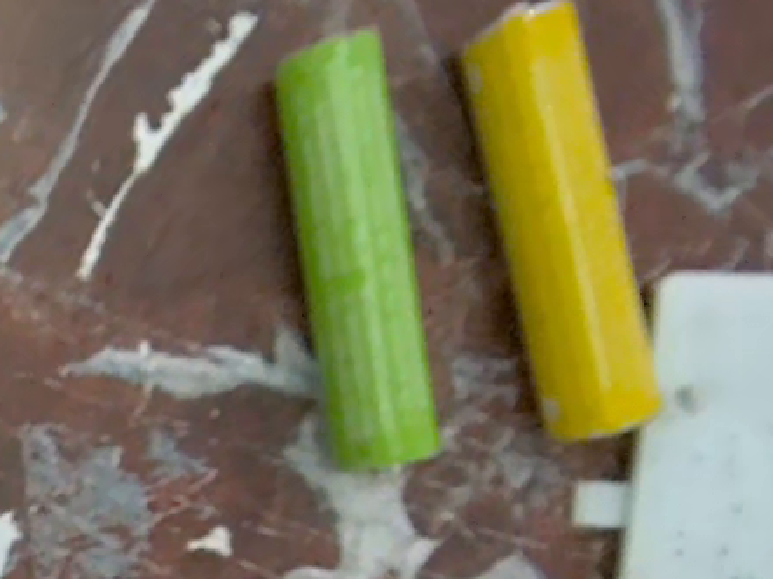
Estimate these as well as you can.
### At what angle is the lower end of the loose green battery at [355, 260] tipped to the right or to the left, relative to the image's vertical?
8° to the right

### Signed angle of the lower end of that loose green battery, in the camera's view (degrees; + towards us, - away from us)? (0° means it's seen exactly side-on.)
4

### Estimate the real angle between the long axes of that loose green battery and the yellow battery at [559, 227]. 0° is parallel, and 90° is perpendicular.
6°

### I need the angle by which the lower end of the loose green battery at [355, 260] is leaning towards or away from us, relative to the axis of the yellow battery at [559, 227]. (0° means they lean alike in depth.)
3° towards us

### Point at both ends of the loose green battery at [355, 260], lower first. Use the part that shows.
[386, 469] and [322, 40]

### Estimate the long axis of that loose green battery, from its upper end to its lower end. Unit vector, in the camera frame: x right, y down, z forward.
x=0.20, y=0.98, z=-0.04

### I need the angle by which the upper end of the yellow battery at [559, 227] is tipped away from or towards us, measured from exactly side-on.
0°

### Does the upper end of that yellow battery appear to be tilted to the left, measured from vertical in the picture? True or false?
true

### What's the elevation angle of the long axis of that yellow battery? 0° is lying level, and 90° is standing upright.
0°

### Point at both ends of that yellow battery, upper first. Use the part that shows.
[508, 11] and [609, 437]

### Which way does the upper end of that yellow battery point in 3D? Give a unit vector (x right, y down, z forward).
x=-0.29, y=-0.96, z=0.00

